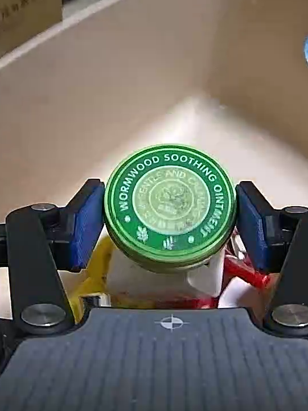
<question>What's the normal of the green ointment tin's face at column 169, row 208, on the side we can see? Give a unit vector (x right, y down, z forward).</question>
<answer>[-0.08, -0.42, -0.90]</answer>
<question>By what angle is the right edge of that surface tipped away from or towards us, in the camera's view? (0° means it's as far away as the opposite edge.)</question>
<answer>towards by 3 deg</answer>
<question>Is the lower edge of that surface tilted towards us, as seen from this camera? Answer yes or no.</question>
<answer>yes</answer>
